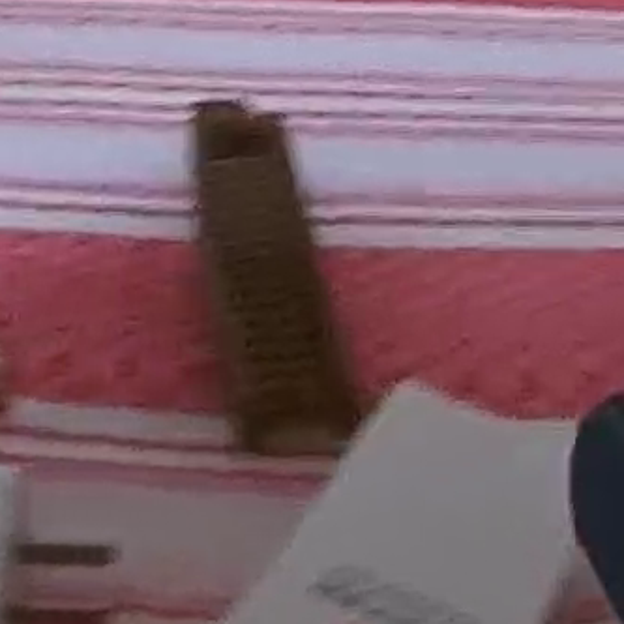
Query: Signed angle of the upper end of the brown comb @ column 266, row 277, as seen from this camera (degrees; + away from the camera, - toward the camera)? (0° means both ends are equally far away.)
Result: 46
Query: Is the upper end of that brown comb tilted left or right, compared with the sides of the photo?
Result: left
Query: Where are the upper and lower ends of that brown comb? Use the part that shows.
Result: column 223, row 96 and column 306, row 458
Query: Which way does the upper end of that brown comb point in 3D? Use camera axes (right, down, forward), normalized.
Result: [-0.19, -0.71, 0.67]
